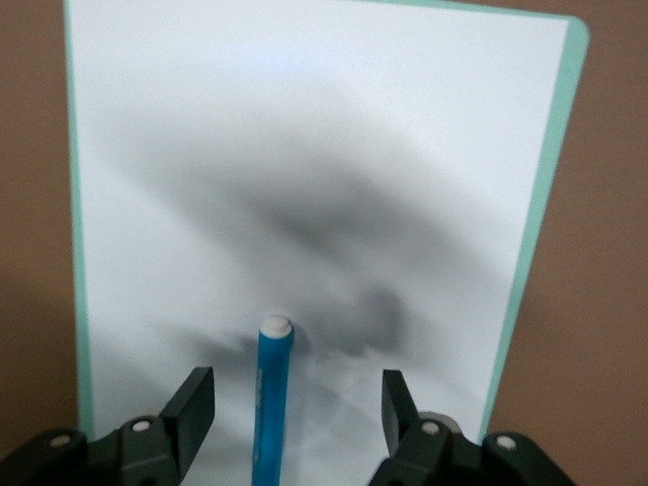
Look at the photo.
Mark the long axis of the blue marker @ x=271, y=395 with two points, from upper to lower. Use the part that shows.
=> x=277, y=317 and x=264, y=485
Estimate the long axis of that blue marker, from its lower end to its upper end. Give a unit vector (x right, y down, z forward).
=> [0.11, -0.97, -0.23]
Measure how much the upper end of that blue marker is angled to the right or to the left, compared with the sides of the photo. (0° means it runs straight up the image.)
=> Right by 5 deg
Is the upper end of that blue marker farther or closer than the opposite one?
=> Closer
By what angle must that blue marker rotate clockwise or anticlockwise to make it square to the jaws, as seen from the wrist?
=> Turn it anticlockwise by 7 deg
